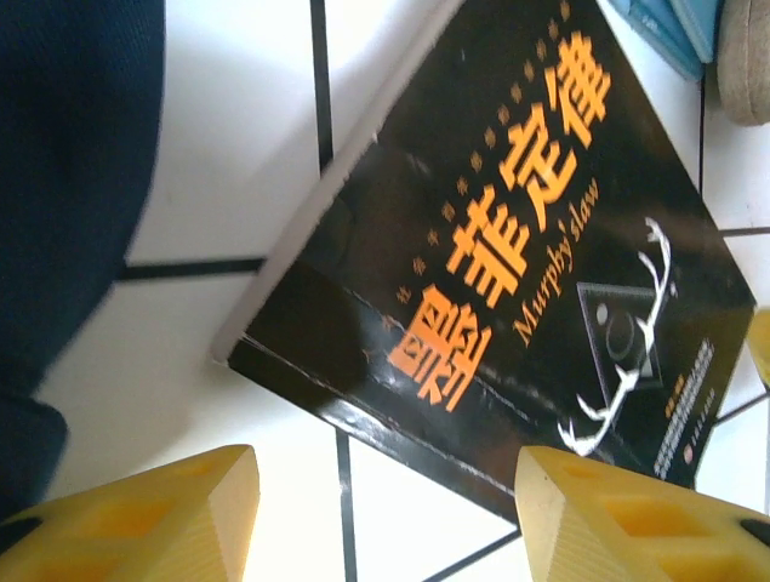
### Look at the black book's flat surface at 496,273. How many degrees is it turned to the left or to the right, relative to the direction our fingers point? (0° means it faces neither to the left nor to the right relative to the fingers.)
Right by 35°.

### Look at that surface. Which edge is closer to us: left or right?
Left.

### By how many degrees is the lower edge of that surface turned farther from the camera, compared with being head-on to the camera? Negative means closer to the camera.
5

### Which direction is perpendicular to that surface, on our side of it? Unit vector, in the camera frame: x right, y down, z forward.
[0.55, 0.08, -0.83]

